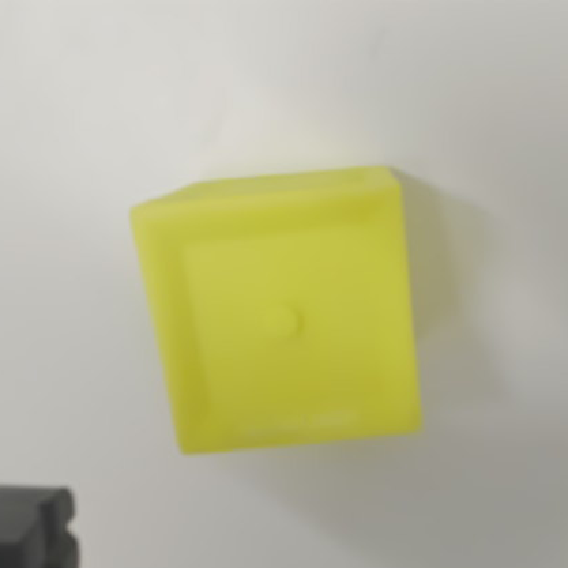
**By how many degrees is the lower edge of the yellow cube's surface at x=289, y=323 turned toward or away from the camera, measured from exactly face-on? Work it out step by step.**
Normal (right, down, forward): [-0.12, 0.23, -0.97]
Result: 16° away

